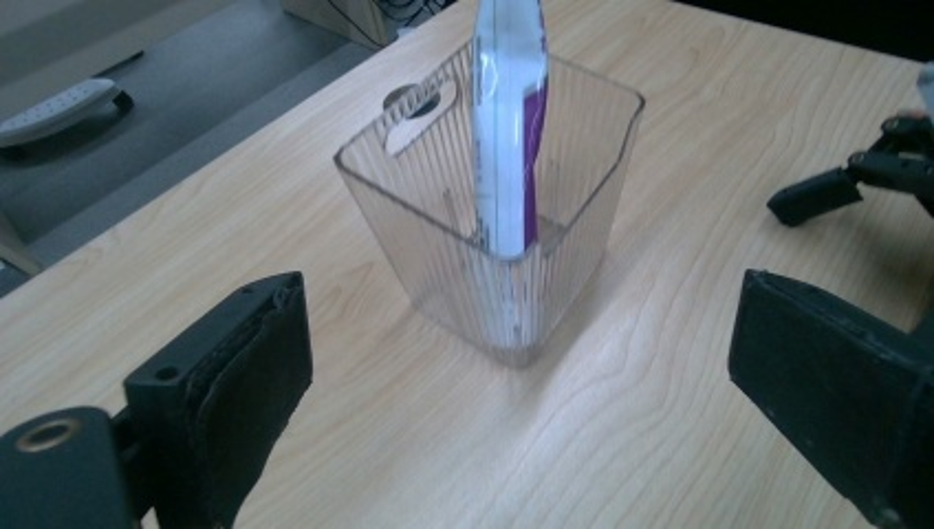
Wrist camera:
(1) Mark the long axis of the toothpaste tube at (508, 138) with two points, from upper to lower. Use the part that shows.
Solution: (515, 1) and (503, 258)
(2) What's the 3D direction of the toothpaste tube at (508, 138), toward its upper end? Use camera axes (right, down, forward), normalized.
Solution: (0.04, -0.99, -0.16)
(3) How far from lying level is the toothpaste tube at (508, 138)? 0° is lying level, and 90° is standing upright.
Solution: 44 degrees.
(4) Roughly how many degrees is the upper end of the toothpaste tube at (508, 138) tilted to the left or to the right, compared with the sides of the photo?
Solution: 3 degrees right.
